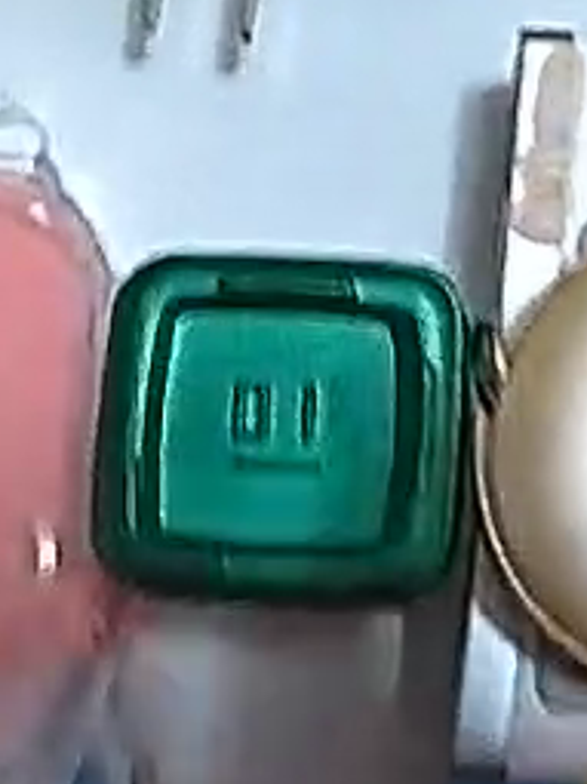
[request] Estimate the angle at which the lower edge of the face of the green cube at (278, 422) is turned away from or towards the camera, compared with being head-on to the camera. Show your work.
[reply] Normal (right, down, forward): x=-0.06, y=-0.12, z=-0.99
Result: 6° towards
